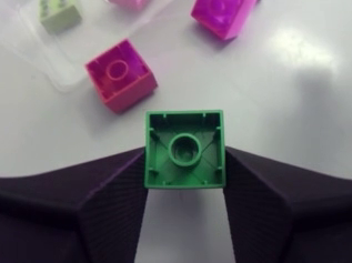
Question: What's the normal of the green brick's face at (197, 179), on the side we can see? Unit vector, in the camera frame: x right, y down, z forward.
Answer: [-0.08, -0.28, -0.96]

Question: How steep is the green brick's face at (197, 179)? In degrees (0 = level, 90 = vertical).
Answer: 3 degrees.

